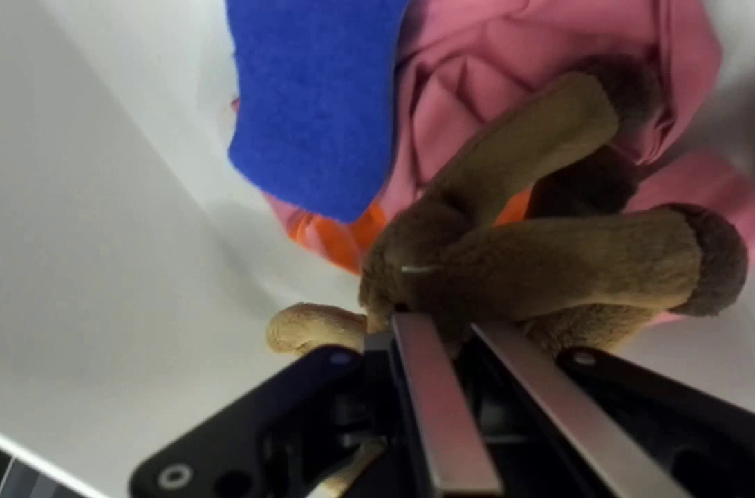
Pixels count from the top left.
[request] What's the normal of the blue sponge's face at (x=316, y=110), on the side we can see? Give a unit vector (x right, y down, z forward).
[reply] (-0.25, 0.54, -0.80)
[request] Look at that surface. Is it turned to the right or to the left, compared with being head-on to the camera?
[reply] Left
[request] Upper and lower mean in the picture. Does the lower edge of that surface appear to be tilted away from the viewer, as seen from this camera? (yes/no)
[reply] Yes
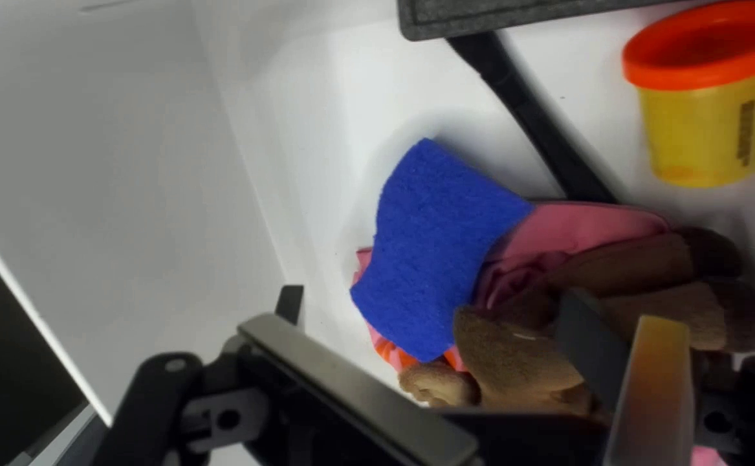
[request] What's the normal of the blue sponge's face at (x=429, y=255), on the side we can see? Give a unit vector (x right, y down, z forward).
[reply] (-0.41, 0.28, -0.87)
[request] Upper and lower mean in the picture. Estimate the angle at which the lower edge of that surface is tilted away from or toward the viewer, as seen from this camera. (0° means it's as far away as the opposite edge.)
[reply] 20 degrees away
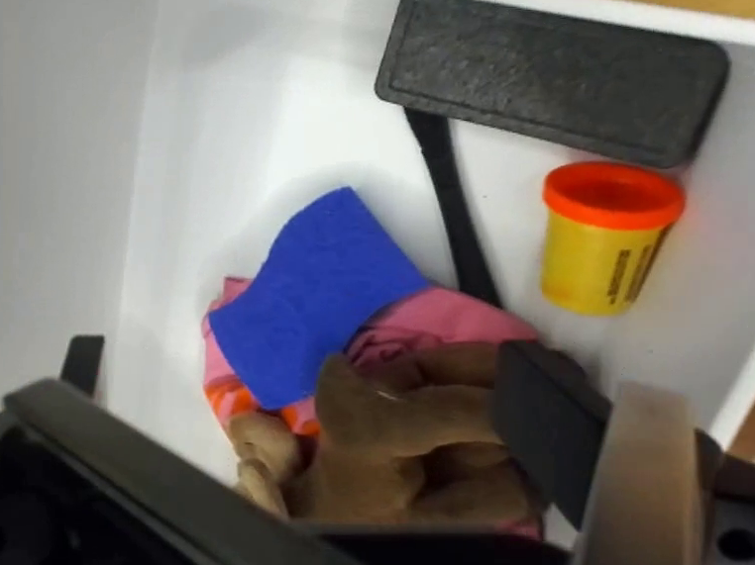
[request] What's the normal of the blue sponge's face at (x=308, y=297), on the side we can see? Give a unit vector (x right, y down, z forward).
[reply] (-0.14, 0.12, -0.98)
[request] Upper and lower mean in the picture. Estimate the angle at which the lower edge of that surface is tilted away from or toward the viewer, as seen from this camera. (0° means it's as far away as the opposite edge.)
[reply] 9 degrees away
